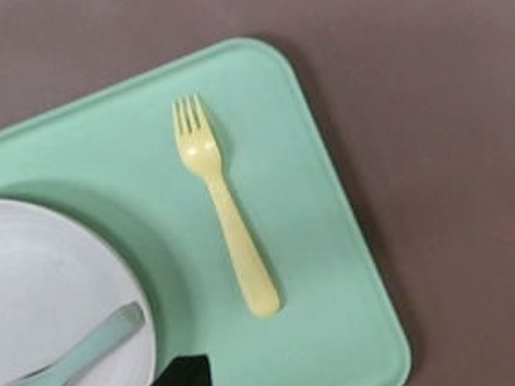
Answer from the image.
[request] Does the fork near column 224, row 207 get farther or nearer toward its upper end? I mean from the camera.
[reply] nearer
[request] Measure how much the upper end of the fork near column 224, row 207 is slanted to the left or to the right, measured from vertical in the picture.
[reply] 23 deg left
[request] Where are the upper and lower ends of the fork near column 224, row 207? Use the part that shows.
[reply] column 179, row 99 and column 269, row 315
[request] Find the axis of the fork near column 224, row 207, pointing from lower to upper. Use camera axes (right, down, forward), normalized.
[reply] x=-0.37, y=-0.91, z=-0.15
